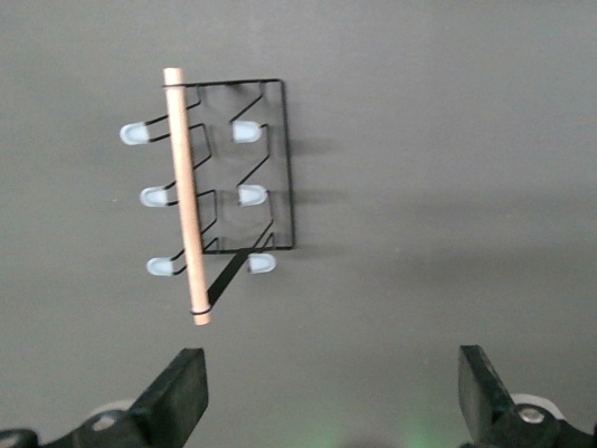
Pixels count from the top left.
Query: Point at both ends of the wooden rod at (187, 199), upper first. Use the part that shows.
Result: (172, 68) and (202, 325)
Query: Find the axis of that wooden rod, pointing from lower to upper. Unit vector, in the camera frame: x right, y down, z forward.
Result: (-0.05, -0.96, -0.29)
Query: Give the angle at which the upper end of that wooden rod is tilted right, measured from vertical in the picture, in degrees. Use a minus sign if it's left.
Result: -7
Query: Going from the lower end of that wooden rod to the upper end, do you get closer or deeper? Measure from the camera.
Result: Closer.
